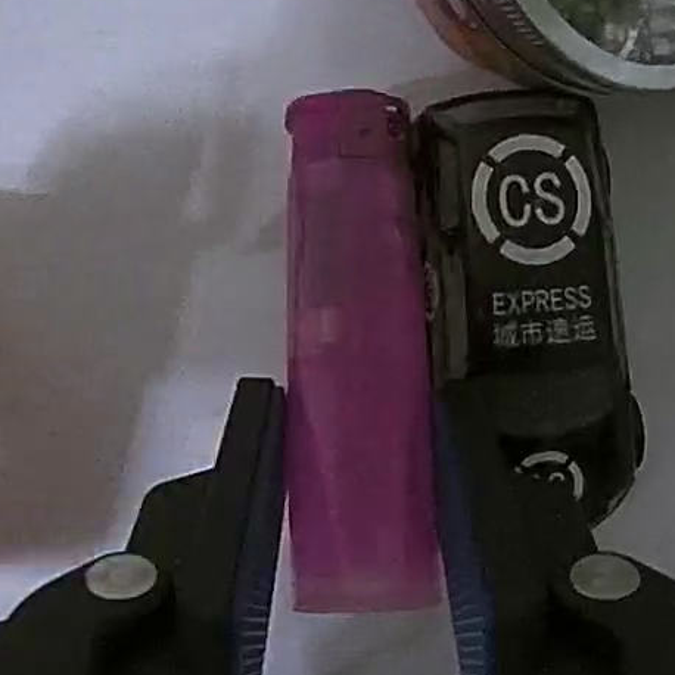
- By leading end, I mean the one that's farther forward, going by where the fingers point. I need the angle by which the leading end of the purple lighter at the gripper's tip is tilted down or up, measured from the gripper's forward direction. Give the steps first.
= Ends: upper 349,90; lower 365,611
Axis, lower to upper (right, down, forward): (-0.02, -0.94, 0.34)
Fingers: (0.01, -0.43, 0.90)
Result: 45° up
